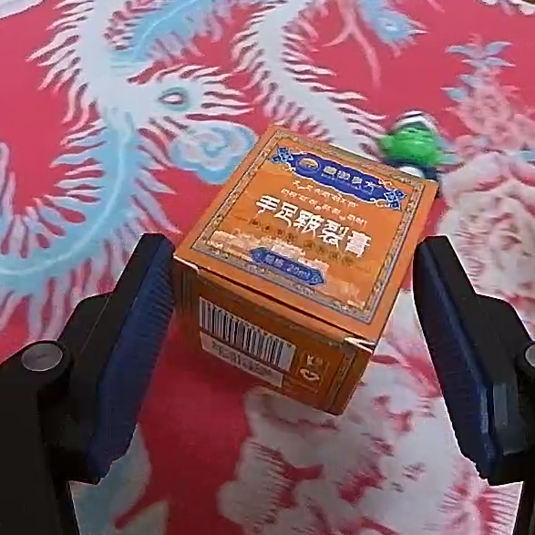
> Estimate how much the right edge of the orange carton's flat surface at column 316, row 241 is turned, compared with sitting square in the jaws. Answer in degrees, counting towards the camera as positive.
-6
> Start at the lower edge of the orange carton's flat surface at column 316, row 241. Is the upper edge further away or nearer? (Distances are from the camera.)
Further away
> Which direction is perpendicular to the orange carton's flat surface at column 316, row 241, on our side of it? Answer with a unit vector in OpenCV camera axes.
(0.07, -0.50, -0.87)
